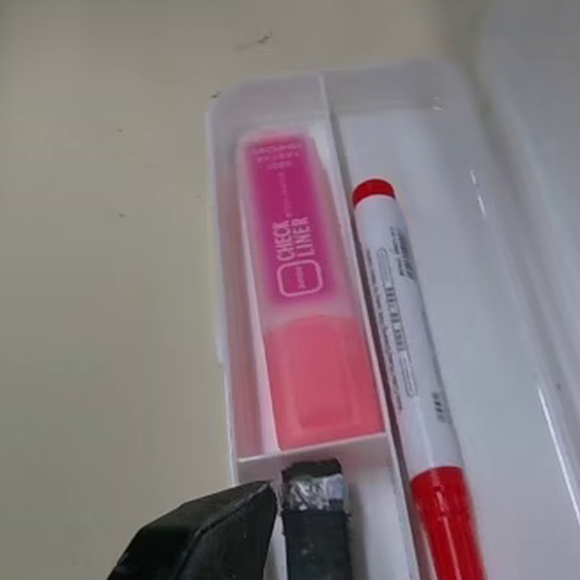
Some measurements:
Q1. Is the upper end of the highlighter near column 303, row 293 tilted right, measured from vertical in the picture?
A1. No

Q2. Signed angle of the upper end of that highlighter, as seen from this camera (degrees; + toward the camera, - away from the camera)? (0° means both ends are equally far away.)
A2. -40

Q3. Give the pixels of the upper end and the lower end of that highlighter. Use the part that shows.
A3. column 274, row 131 and column 330, row 441

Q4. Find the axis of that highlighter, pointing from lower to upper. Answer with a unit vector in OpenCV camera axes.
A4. x=-0.12, y=-0.77, z=0.62

